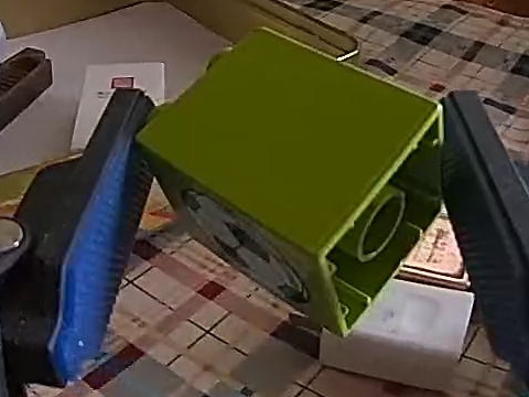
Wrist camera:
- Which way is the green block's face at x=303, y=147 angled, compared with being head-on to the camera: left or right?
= Left.
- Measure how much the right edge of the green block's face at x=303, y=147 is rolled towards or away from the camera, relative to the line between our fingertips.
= 10 degrees towards.
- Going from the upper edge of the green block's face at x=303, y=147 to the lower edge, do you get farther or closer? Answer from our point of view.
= Closer.
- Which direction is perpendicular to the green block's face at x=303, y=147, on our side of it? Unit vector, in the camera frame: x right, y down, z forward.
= x=-0.19, y=-0.53, z=-0.83
